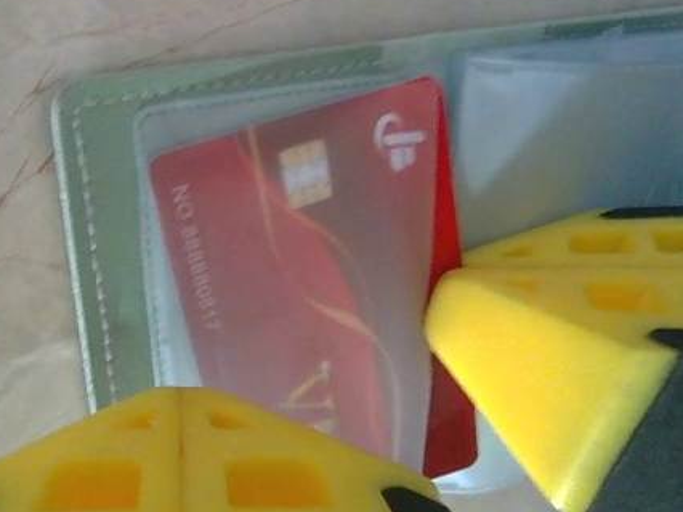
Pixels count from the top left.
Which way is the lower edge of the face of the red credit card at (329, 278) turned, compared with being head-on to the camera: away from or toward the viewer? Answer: Away
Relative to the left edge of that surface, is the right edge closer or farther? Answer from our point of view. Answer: Farther
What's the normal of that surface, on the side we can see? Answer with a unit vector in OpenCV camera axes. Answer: x=0.45, y=0.30, z=-0.84
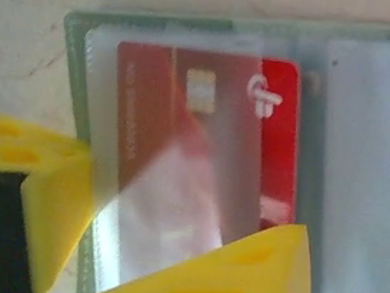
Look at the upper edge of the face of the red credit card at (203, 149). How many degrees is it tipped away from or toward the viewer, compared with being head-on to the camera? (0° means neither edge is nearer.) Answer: Toward by 21 deg
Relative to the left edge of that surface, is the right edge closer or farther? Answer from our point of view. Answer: Closer
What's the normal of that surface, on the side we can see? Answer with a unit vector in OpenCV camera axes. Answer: x=-0.56, y=0.29, z=-0.77
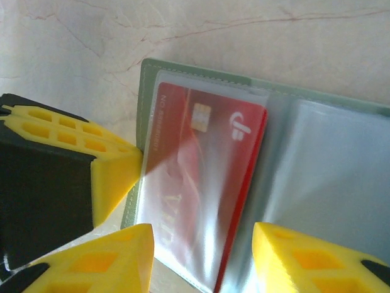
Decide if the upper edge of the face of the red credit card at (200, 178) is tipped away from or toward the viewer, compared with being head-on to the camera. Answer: Toward
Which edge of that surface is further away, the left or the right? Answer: Left
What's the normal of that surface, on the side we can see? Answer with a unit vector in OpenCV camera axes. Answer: x=-0.56, y=0.12, z=-0.82
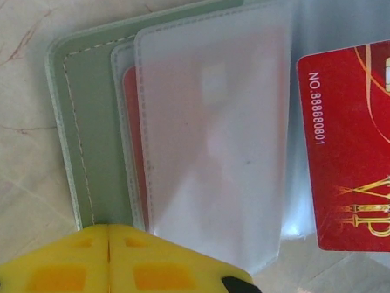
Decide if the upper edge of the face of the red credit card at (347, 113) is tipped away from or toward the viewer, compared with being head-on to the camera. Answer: Toward
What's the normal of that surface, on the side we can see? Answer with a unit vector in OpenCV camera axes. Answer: x=-0.05, y=0.56, z=-0.82
